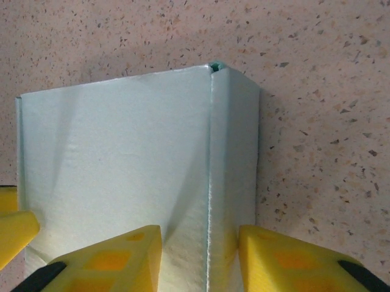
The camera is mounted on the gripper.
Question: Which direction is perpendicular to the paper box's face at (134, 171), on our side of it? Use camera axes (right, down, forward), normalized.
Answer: x=-0.51, y=0.03, z=-0.86

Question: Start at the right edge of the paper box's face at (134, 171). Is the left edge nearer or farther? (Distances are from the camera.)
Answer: farther

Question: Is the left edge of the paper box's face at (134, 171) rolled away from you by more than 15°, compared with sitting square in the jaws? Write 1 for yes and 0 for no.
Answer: 1

